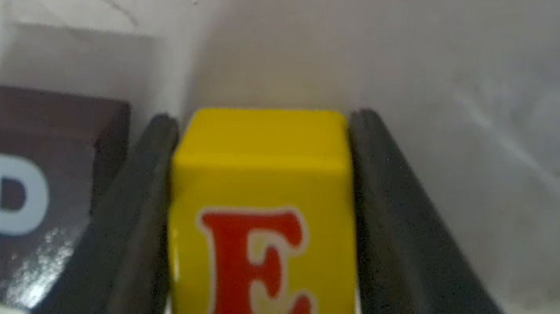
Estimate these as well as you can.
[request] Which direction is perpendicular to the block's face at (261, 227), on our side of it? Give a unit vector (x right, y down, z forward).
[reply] (0.00, 0.40, -0.91)
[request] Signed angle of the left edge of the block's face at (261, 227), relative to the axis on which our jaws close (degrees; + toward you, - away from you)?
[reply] -1
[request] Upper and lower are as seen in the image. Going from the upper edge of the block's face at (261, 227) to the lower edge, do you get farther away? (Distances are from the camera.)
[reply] yep
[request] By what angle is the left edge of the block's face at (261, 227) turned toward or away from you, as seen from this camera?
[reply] 2° away from me
